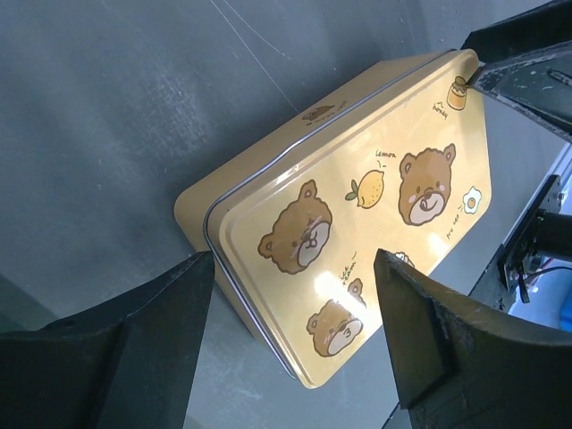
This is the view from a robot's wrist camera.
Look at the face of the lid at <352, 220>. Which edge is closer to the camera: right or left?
Left
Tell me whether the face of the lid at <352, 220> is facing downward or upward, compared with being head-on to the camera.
Down
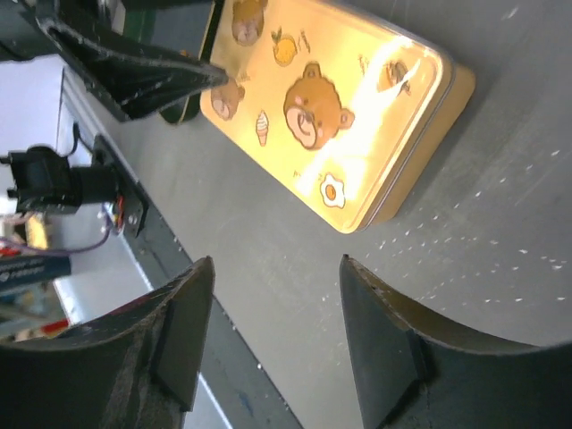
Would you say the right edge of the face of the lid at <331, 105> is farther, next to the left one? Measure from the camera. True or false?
False
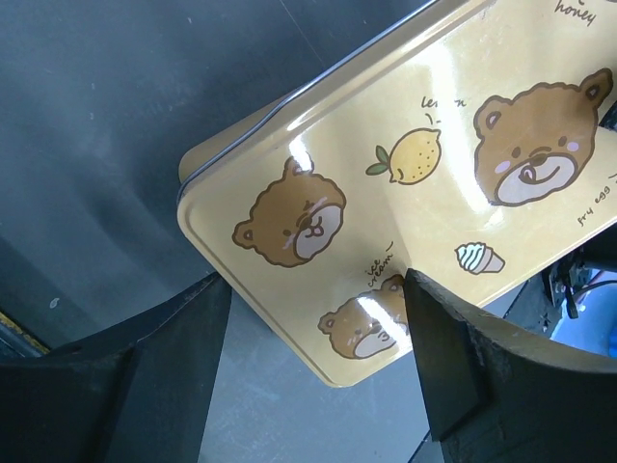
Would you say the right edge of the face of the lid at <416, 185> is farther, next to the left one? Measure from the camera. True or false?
True
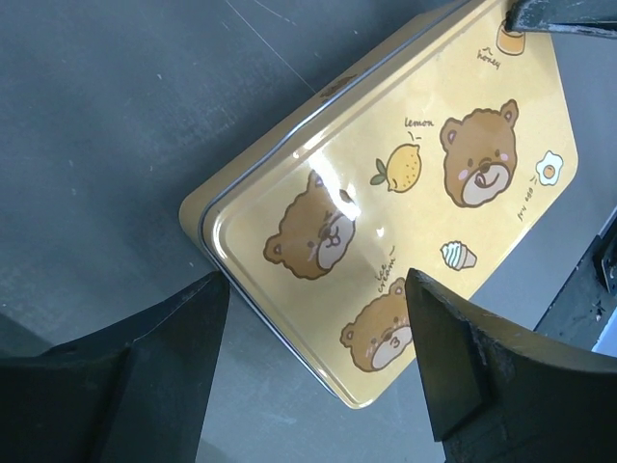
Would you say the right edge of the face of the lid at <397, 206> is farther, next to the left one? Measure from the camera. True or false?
True
